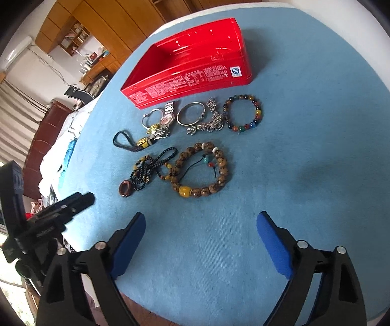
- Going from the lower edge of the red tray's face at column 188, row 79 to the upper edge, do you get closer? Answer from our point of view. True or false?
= True.
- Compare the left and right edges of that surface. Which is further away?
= Left.
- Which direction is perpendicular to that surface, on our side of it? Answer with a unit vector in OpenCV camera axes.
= [-0.12, 0.92, -0.38]
